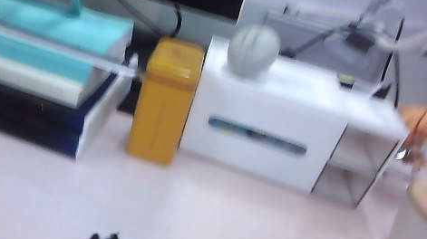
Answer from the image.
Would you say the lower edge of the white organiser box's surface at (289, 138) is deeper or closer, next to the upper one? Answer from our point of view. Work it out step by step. Normal (right, down, forward): x=-0.09, y=0.50, z=-0.86
Result: Deeper.
